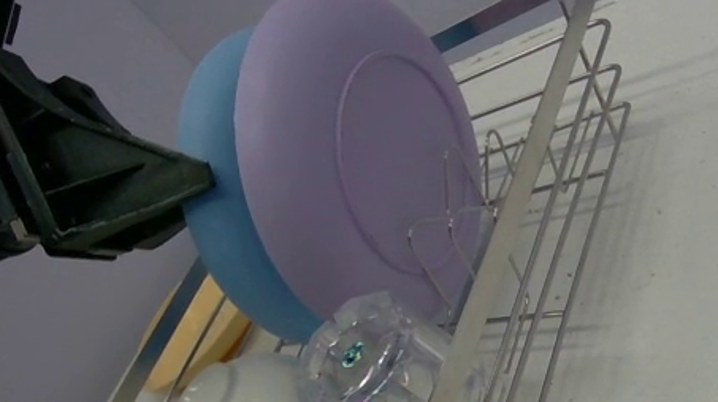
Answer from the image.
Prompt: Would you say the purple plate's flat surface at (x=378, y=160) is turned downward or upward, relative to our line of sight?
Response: up

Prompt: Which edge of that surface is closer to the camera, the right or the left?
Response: left

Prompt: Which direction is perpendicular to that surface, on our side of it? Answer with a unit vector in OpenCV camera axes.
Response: (0.66, -0.12, -0.74)

